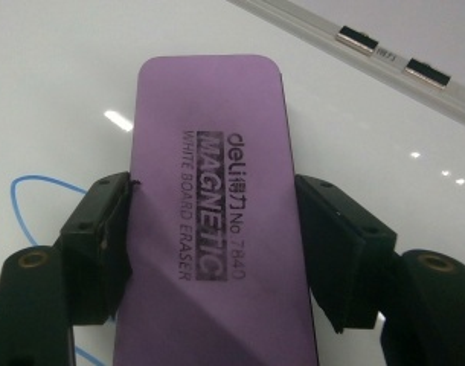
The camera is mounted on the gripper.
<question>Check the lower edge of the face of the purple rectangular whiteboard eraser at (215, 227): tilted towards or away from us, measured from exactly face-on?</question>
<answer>Towards.</answer>
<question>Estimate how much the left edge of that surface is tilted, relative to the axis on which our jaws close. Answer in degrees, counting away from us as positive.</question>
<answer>4</answer>
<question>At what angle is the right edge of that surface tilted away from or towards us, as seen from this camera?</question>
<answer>3 degrees away.</answer>
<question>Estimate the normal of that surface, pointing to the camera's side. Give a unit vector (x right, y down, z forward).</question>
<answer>x=0.09, y=-0.34, z=-0.94</answer>
